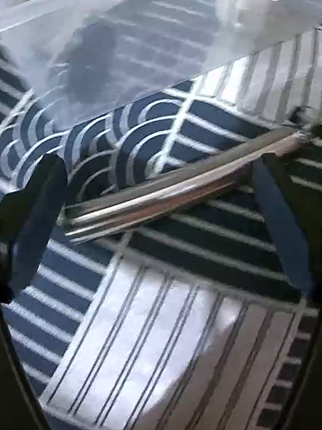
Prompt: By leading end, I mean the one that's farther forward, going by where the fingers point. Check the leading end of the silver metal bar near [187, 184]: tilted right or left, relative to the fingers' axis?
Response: Right

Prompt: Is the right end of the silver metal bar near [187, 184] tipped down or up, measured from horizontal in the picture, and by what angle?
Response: 24 degrees up

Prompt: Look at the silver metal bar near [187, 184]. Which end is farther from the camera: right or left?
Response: Right

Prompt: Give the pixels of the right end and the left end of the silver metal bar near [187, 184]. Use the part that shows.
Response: [305, 126] and [65, 231]

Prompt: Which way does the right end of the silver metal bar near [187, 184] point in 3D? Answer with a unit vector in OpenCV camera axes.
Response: (0.91, -0.40, 0.11)

